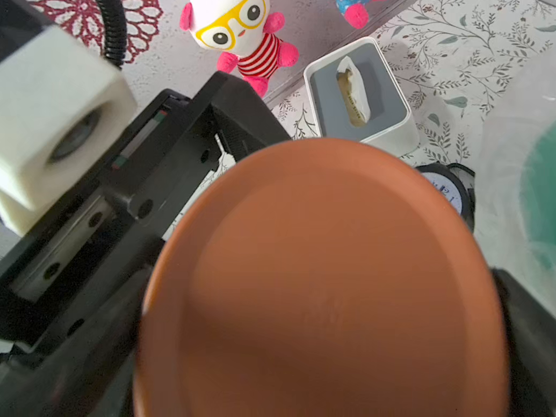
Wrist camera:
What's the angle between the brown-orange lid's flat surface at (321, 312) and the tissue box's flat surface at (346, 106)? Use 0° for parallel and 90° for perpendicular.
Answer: 31°
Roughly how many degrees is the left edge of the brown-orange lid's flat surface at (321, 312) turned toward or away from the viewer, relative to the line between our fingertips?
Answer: 2° toward
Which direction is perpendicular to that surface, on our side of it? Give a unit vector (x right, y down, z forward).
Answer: [-0.07, -0.24, -0.97]
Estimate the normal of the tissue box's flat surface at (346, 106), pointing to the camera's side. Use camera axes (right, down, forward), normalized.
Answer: [-0.52, -0.41, -0.75]
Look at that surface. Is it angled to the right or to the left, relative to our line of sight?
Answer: left
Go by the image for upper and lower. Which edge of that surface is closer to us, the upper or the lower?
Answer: lower
